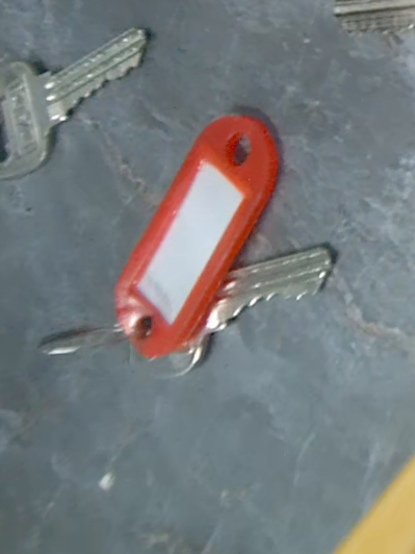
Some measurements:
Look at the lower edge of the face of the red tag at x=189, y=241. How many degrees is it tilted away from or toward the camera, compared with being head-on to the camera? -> Away by 4°.
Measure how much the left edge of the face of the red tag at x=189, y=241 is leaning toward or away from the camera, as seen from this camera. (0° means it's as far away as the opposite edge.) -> Away by 55°.
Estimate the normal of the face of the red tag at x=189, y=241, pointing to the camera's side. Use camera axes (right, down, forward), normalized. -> (-0.81, 0.08, -0.59)
